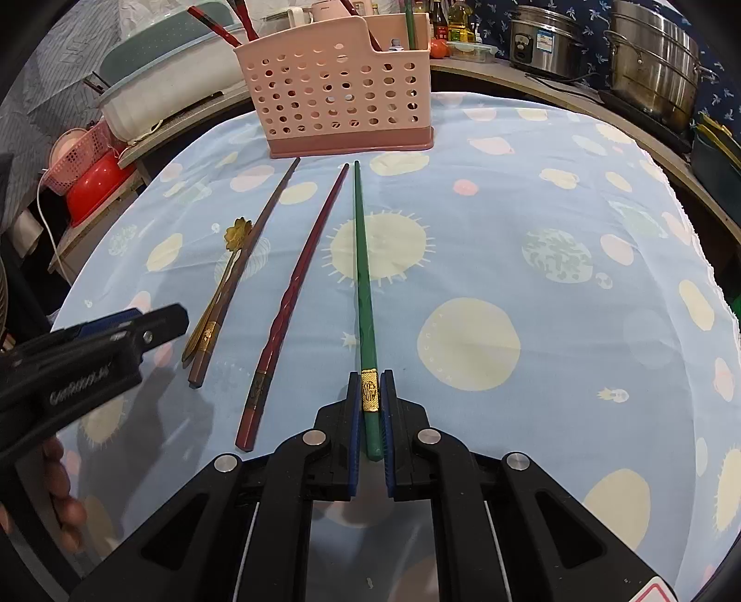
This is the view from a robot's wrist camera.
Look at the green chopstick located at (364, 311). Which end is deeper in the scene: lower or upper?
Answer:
upper
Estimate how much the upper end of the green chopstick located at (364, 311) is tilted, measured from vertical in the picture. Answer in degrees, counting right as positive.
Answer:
-4
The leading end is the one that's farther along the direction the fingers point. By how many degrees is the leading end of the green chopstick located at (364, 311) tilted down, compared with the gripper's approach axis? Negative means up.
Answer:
-39
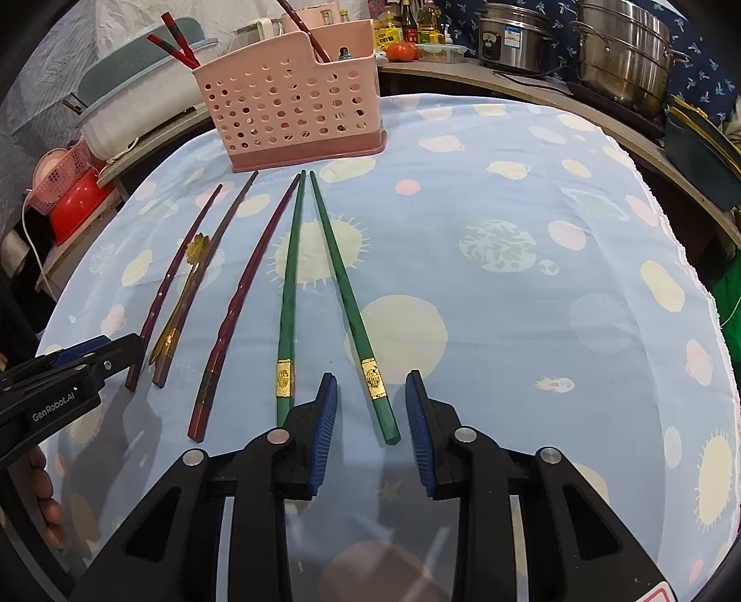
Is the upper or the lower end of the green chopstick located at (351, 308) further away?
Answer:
upper
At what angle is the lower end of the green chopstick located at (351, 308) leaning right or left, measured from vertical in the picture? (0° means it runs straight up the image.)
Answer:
right by 17°
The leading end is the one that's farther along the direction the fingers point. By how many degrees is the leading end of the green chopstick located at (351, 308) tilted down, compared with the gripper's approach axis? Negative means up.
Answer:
-39
